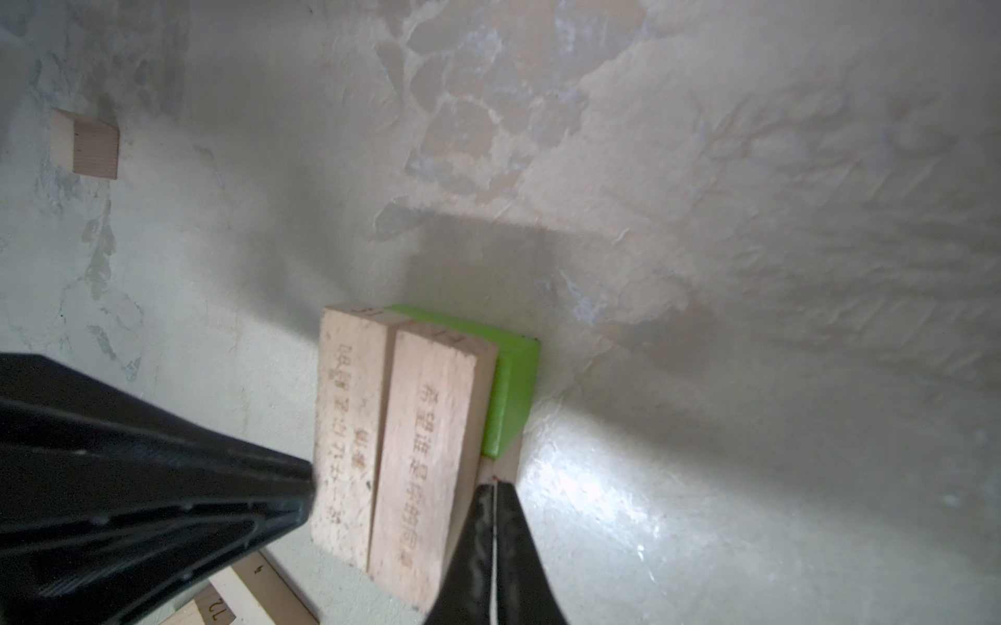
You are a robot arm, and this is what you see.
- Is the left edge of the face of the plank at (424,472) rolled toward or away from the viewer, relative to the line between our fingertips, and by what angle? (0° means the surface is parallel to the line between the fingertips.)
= Away by 23°
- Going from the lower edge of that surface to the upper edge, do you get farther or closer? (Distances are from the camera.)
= Closer
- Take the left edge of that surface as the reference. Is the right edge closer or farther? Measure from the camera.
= Closer
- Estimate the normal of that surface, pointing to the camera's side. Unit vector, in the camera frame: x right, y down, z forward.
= (-0.36, 0.12, -0.92)
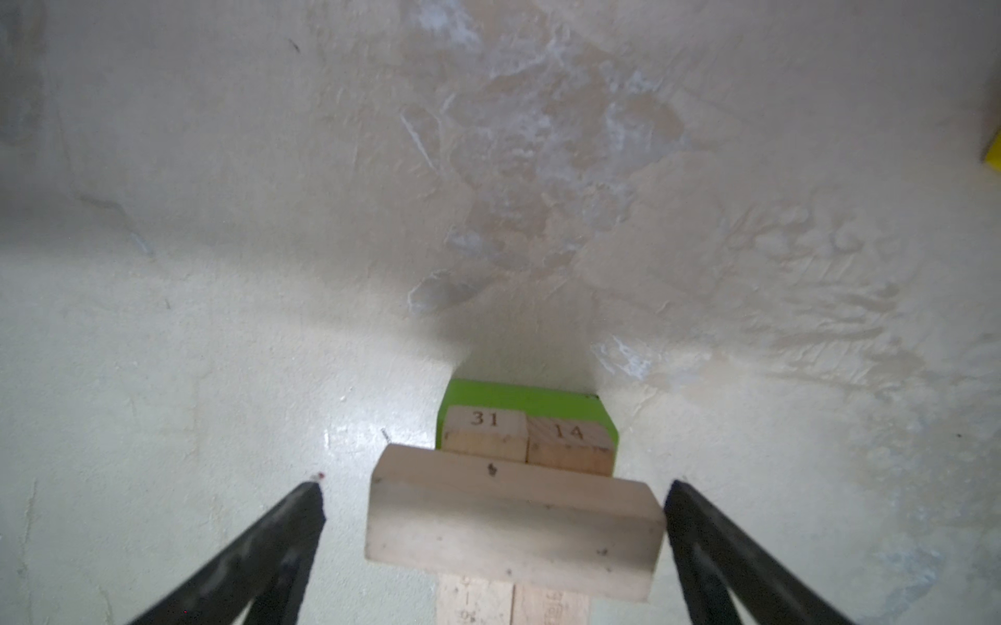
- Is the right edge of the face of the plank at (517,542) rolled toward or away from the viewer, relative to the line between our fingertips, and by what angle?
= Toward by 2°
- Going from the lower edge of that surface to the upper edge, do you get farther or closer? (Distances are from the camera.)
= Closer
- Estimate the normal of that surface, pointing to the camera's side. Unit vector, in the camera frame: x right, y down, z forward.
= (-0.02, 0.19, -0.98)
